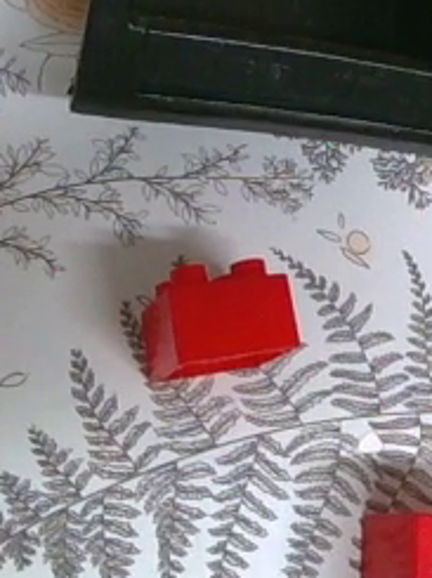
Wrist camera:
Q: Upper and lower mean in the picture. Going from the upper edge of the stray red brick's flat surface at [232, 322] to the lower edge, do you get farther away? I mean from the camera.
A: no
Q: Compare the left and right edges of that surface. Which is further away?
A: the right edge
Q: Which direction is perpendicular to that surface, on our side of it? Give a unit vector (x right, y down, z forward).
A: x=0.23, y=-0.23, z=-0.95
